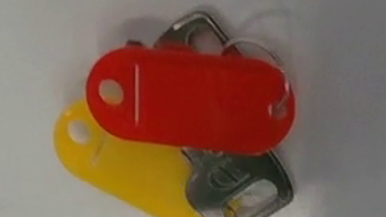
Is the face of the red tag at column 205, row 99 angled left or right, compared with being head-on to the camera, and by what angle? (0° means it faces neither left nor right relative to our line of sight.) Left by 12°
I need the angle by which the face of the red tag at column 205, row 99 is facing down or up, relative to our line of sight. Down by 12°
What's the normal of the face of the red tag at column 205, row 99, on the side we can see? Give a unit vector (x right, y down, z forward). (-0.21, 0.22, -0.95)
